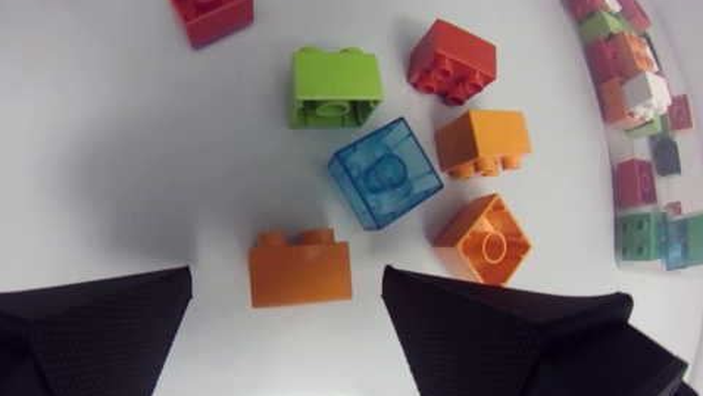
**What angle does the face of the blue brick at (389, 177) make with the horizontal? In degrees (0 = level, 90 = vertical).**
4°

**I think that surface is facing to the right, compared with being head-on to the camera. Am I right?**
yes

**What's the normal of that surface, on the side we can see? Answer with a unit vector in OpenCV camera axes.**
x=0.18, y=-0.12, z=-0.98

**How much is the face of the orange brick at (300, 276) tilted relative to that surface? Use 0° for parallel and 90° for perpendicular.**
2°

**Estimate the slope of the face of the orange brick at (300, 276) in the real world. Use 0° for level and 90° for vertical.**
2°

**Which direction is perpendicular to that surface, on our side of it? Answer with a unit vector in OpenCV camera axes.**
x=0.21, y=-0.12, z=-0.97

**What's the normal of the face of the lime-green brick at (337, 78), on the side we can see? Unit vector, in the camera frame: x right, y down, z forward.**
x=0.24, y=-0.11, z=-0.96

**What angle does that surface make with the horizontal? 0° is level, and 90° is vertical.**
1°

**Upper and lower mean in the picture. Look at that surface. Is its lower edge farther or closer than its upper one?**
closer

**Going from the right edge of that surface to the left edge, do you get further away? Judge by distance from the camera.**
no

